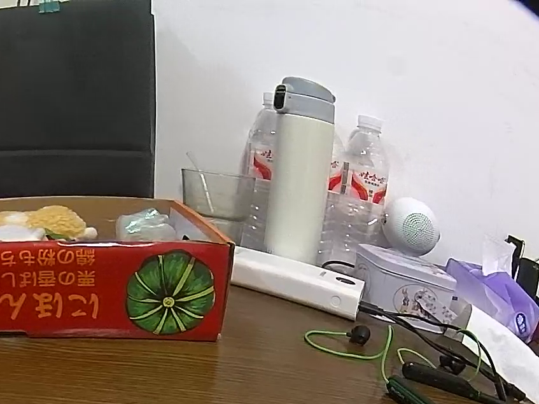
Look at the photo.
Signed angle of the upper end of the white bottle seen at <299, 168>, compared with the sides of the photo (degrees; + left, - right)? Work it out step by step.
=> Ends: upper <303, 78>; lower <291, 259>
Result: -4
